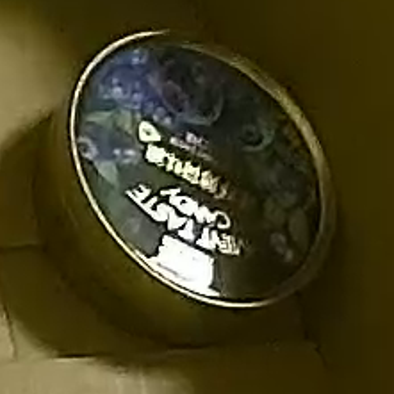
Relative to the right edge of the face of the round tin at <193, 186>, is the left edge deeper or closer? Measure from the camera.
closer

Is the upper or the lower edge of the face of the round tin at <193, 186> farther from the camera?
the upper edge

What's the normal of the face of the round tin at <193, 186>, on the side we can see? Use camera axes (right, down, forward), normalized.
x=0.42, y=-0.47, z=-0.78

